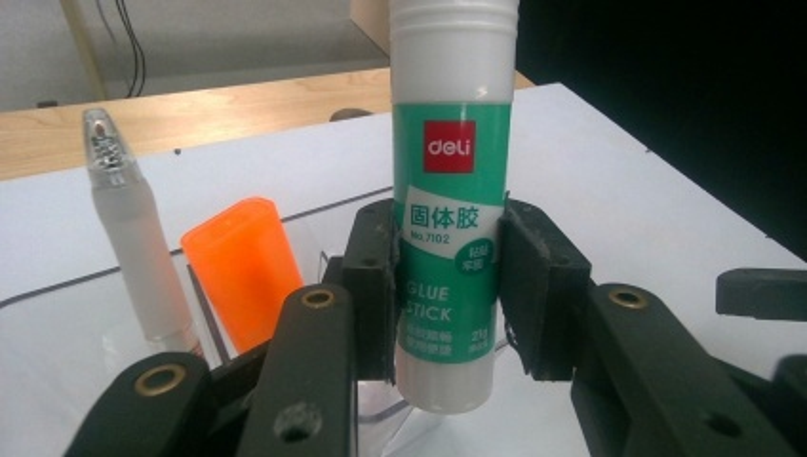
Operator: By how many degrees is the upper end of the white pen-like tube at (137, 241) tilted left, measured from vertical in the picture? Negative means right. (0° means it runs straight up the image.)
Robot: 18
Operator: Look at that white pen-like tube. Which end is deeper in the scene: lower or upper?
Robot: Lower.
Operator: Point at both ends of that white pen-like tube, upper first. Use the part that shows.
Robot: (94, 110) and (177, 361)
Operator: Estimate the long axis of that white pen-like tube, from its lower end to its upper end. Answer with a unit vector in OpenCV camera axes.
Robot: x=-0.06, y=-0.93, z=-0.37
